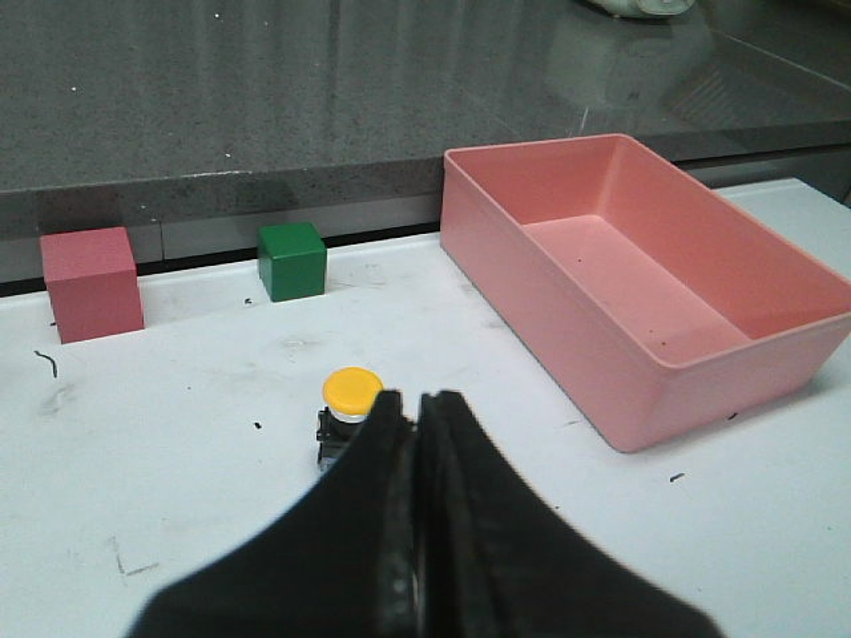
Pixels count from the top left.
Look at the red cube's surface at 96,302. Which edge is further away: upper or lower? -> lower
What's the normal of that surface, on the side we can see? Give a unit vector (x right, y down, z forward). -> x=0.44, y=0.64, z=-0.63
